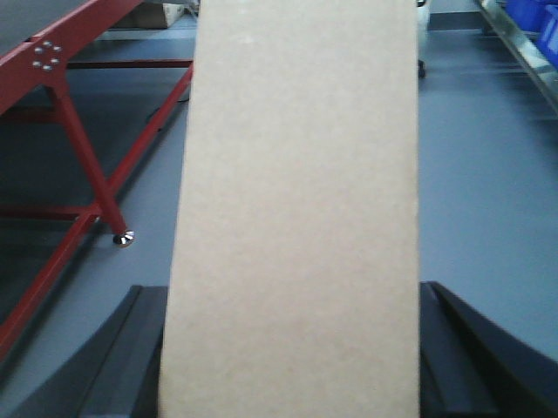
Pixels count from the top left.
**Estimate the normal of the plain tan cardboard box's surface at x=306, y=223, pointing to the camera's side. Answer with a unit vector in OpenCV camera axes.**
x=-0.04, y=-0.16, z=-0.99

